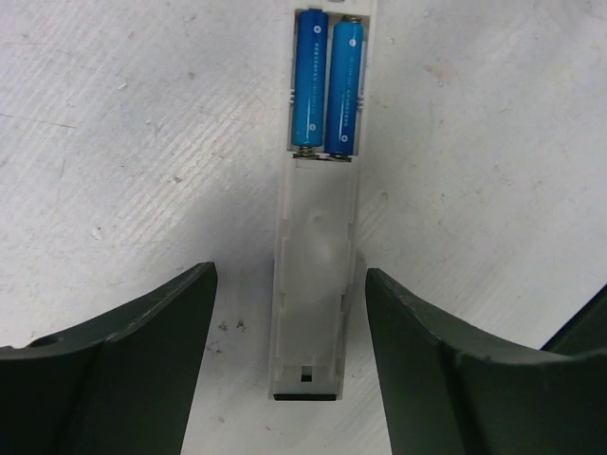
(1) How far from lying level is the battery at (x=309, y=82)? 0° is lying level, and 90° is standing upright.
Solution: 4 degrees.
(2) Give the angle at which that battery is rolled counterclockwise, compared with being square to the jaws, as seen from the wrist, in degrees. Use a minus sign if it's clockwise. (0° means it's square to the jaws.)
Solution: -3
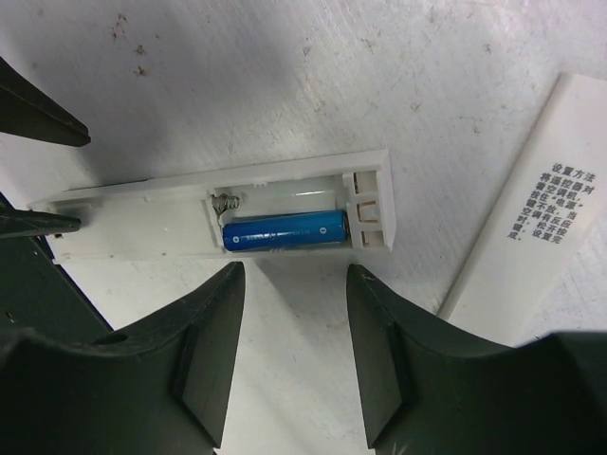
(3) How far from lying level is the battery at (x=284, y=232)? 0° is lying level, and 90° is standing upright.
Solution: 5 degrees.
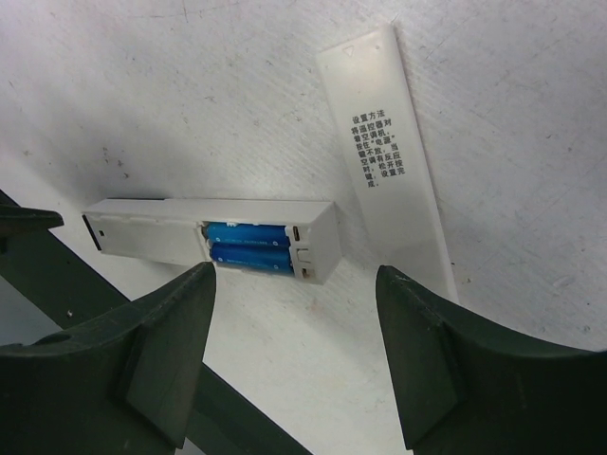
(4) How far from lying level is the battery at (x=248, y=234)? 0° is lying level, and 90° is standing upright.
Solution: 2 degrees.
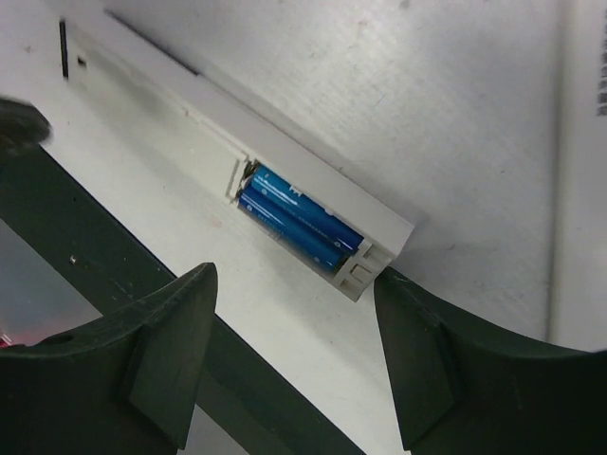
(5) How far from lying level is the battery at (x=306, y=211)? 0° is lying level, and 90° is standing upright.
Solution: 1 degree.
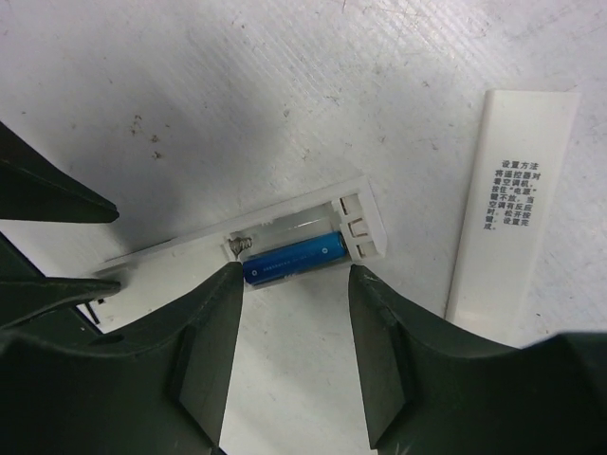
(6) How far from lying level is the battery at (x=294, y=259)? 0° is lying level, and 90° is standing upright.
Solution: 12 degrees.
